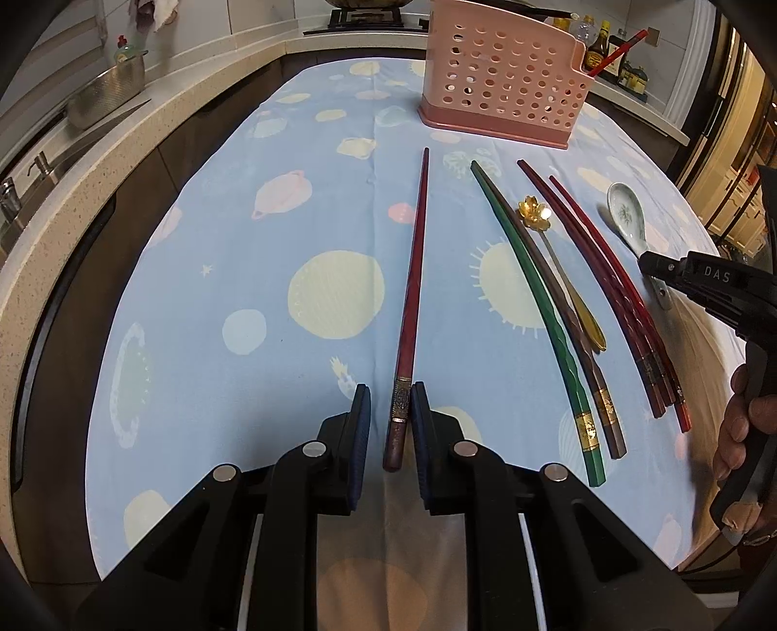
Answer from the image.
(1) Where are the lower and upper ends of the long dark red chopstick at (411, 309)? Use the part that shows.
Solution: (391, 471) and (426, 147)
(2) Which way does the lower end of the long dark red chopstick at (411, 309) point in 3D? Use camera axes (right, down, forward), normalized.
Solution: (-0.13, 0.86, -0.50)
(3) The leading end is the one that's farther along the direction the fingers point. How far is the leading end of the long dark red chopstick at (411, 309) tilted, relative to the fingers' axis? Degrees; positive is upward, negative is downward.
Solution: 44
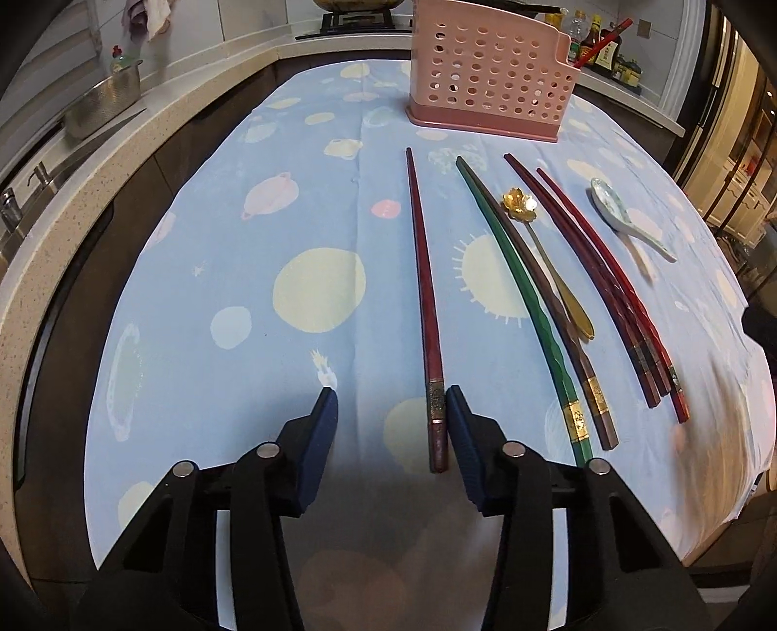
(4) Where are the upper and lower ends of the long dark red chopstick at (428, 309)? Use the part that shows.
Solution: (408, 147) and (439, 472)
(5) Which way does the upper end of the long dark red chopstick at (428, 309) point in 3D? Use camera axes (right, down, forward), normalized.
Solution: (-0.01, -0.86, 0.51)
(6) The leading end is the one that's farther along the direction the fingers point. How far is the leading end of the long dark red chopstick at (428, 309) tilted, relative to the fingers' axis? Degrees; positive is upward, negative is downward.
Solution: 44
